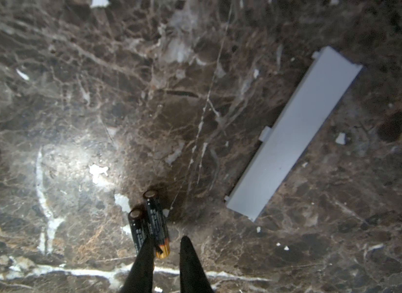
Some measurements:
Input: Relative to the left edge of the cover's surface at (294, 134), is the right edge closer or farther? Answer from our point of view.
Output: Farther.
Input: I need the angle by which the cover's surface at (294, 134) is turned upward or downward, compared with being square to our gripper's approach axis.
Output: Upward by 10°.
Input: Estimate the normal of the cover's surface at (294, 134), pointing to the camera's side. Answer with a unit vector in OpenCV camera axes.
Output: x=0.24, y=0.27, z=-0.93
